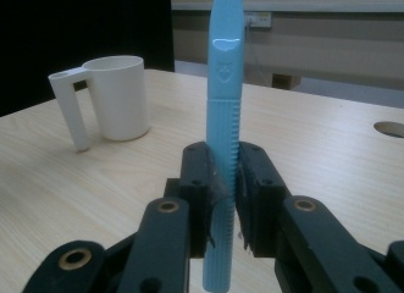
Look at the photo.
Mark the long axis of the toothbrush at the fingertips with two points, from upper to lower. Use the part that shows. x=227, y=0 and x=221, y=292
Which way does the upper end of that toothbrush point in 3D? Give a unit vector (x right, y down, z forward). x=0.00, y=-0.96, z=-0.27
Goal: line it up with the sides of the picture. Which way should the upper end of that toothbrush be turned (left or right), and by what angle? turn it left by 1°
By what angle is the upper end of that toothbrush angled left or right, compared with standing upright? right by 1°
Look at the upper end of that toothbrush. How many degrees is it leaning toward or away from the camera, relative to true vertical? away from the camera by 17°
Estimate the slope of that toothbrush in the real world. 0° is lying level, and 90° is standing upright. 73°
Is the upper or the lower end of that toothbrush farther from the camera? the lower end
